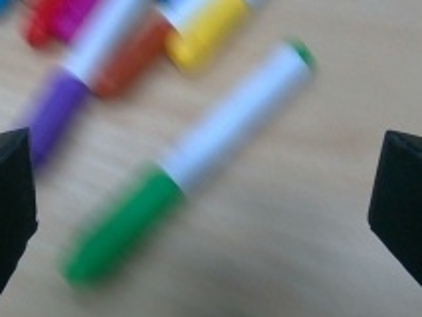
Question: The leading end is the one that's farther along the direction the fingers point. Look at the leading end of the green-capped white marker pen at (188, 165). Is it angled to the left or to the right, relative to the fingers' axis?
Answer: right

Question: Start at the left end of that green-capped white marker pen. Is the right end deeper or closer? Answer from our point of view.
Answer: deeper

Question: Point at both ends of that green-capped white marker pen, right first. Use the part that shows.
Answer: (308, 50) and (67, 279)

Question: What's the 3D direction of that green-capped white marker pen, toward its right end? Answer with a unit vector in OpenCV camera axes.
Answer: x=0.64, y=-0.62, z=0.45

